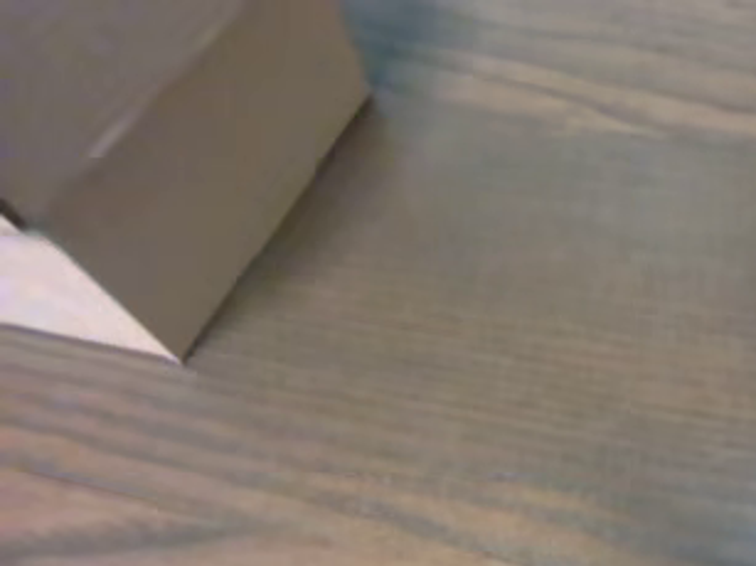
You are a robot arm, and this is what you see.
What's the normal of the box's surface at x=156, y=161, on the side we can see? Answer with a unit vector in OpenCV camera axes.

(0.85, 0.17, -0.50)

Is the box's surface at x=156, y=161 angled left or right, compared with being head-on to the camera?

Right

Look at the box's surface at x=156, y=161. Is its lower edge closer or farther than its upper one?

Farther

